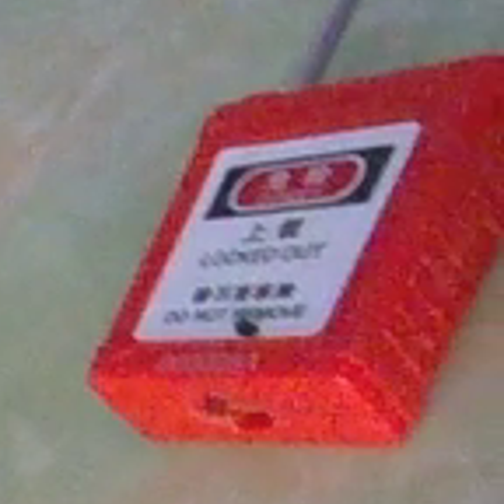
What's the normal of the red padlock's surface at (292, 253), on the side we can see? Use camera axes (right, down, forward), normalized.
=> (-0.43, -0.55, -0.72)
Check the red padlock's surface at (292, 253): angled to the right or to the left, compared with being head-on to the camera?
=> left
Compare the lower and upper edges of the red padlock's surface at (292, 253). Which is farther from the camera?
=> upper
